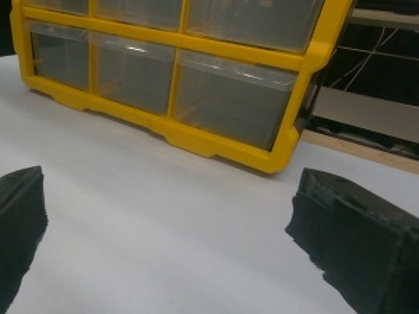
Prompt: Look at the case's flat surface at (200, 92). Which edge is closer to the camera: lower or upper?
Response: upper

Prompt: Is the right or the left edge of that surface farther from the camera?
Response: left

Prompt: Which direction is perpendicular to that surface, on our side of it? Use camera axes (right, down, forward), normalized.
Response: x=-0.39, y=0.37, z=-0.84

